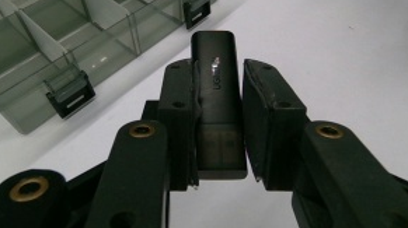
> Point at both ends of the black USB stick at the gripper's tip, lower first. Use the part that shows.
(222, 179) and (214, 30)
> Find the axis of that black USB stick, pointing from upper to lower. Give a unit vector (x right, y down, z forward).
x=0.03, y=0.94, z=-0.35
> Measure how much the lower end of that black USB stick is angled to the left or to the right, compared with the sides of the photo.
Right by 3 degrees.
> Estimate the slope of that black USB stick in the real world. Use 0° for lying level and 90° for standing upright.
13 degrees.
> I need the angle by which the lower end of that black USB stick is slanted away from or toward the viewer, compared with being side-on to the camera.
Toward by 24 degrees.
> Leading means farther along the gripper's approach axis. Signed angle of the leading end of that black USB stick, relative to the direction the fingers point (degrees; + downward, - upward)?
-47
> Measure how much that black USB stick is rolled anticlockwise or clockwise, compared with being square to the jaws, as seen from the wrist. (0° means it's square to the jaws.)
Anticlockwise by 2 degrees.
